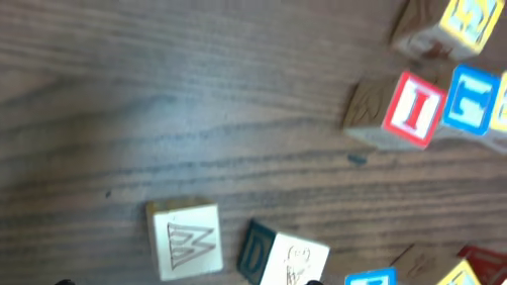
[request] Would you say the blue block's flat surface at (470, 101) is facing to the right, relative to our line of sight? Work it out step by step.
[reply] Normal (right, down, forward): [0.38, -0.01, -0.93]
Result: Yes.
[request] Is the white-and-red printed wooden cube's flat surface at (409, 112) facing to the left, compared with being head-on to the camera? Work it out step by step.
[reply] Normal (right, down, forward): [0.38, -0.02, -0.92]
Result: No.
